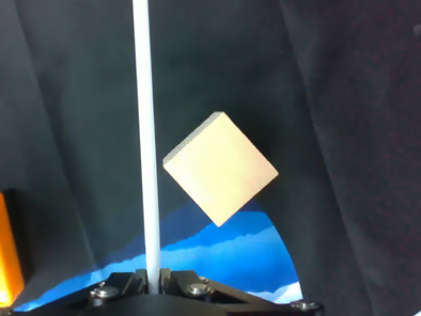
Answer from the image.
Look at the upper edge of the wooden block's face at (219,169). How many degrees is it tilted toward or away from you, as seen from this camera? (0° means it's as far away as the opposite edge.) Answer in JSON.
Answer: {"direction": "toward", "degrees": 6}
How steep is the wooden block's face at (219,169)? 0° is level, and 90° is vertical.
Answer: 1°.
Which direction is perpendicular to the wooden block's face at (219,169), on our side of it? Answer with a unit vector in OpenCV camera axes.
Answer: (0.09, 0.09, -0.99)
